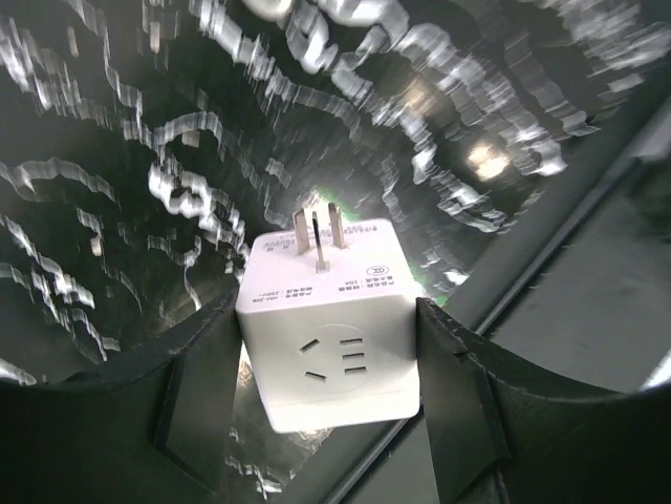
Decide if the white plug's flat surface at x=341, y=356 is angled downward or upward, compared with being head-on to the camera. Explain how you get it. Normal (right, down, forward): (0.02, 0.42, -0.90)
Result: Down
